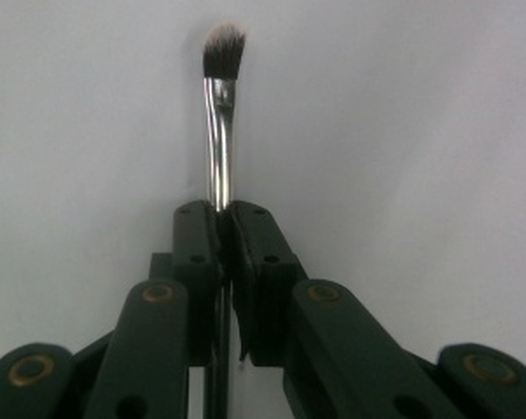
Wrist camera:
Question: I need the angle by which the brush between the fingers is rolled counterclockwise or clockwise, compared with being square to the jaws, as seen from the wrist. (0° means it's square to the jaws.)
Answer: 0°

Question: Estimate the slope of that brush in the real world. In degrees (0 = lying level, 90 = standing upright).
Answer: 4°

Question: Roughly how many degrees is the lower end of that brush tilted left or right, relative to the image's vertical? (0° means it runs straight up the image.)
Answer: 1° left

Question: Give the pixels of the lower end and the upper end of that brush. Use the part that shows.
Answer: x=218, y=212 and x=221, y=25

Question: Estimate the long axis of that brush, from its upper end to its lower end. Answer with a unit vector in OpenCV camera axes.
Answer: x=-0.04, y=0.98, z=0.21

